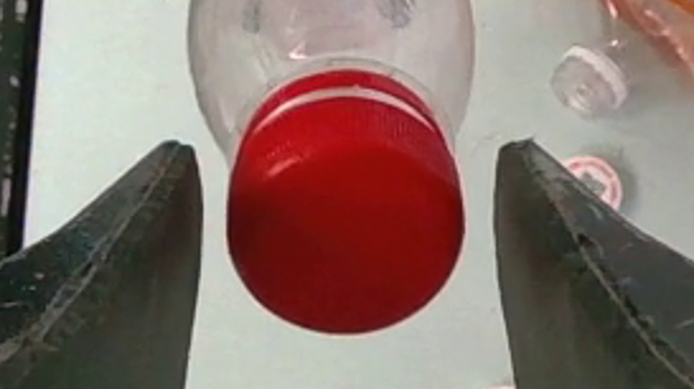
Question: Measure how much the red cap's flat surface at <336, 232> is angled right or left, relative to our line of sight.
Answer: 3° right.

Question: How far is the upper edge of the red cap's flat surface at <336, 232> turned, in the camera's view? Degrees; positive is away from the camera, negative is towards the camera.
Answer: -32

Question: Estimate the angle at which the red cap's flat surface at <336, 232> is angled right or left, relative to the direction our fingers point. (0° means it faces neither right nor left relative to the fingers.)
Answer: 4° right.

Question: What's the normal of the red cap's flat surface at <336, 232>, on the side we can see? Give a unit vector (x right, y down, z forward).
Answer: x=0.05, y=0.49, z=-0.87

